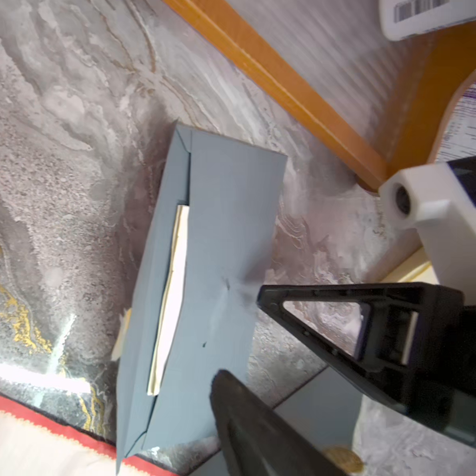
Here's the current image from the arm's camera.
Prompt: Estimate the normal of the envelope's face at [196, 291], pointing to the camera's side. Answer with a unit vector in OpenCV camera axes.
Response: [0.76, 0.16, -0.64]

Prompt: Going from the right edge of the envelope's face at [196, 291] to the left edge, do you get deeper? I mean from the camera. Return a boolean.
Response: false

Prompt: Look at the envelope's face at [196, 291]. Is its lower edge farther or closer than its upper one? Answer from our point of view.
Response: farther

